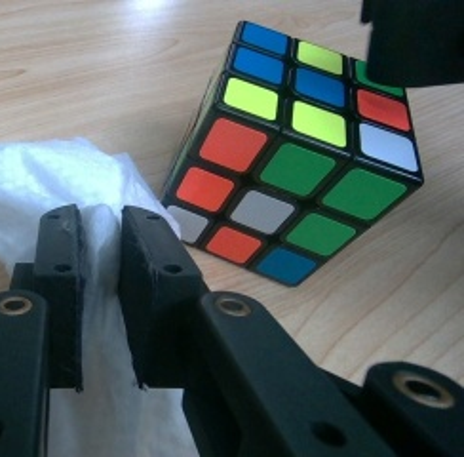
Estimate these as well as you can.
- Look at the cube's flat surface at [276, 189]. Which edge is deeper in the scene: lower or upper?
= The lower edge
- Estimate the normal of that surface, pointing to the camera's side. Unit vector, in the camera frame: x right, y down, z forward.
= [-0.13, 0.71, -0.69]
